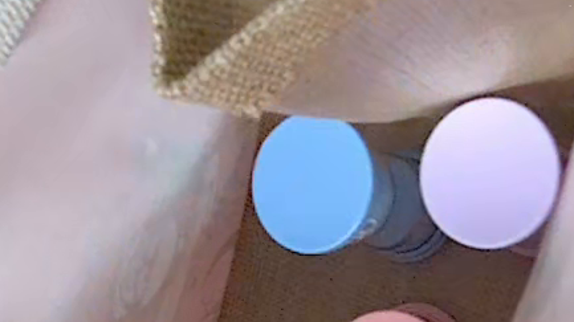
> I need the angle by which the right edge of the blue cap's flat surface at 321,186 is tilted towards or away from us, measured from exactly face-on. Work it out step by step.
Normal (right, down, forward): (-0.31, -0.14, -0.94)
Result: Towards by 16°
